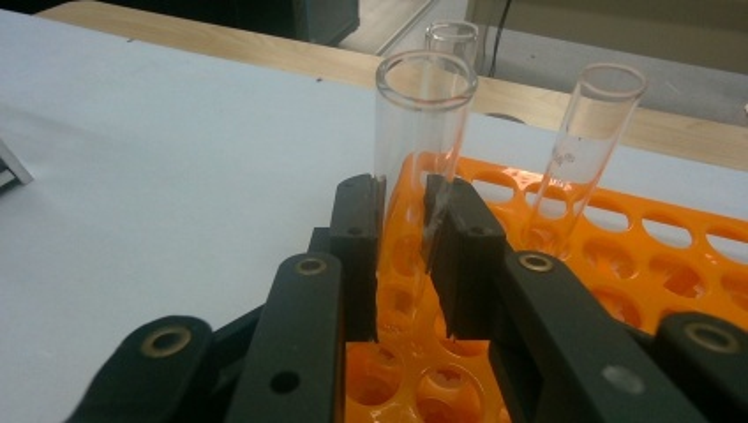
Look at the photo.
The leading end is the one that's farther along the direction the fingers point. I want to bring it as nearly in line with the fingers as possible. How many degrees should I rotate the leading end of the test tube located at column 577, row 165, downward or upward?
turn it upward by 54°
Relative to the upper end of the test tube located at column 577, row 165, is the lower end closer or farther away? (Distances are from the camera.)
farther away
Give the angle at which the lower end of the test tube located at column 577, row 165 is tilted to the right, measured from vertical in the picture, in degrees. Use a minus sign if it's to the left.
-21
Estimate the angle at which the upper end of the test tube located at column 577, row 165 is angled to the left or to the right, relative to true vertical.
to the left by 5°
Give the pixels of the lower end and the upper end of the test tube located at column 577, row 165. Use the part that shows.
column 542, row 254 and column 615, row 64
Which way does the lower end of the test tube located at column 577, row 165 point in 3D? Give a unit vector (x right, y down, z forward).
[0.16, 0.58, 0.80]
